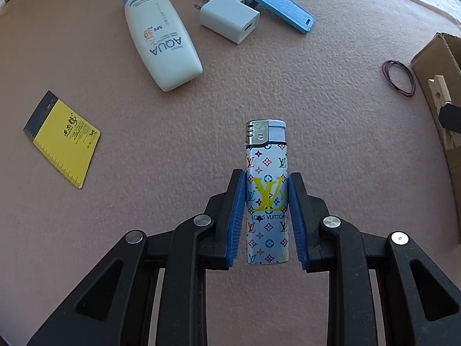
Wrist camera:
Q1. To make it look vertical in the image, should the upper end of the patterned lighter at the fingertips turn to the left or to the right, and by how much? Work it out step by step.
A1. Ends: upper (x=265, y=119); lower (x=267, y=264)
Result: turn it right by 1 degree

